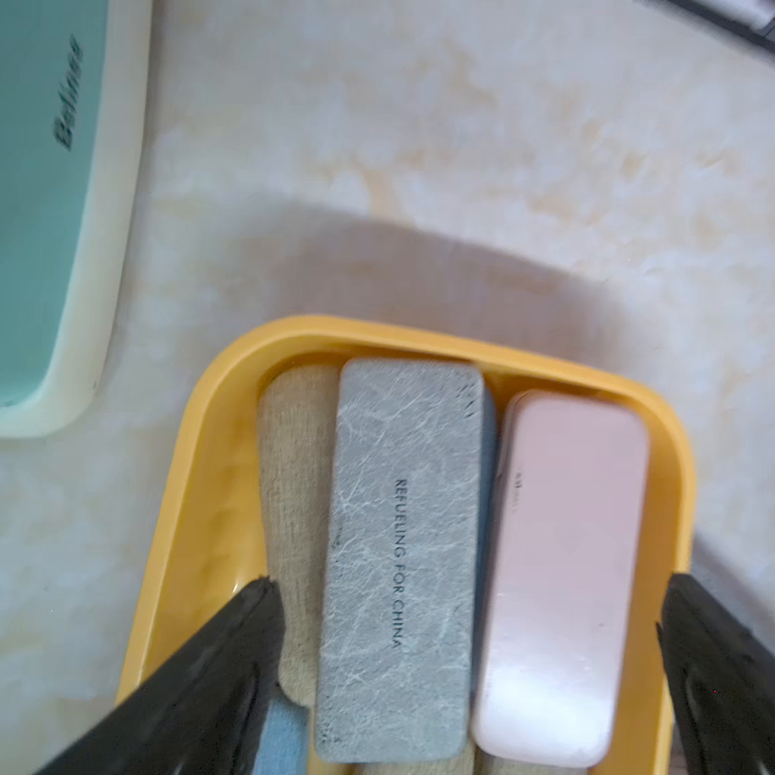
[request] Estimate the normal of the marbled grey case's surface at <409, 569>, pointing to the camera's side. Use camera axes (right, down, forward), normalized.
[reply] x=-0.02, y=0.03, z=-1.00
